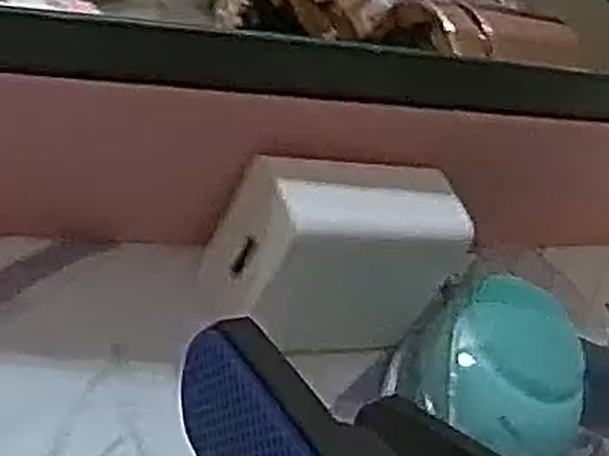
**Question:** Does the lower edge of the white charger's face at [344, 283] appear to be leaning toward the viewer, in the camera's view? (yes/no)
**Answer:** No

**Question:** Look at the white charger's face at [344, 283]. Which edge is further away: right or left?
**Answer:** Right

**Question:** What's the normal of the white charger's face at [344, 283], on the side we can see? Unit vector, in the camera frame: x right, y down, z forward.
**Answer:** x=0.35, y=0.69, z=-0.63

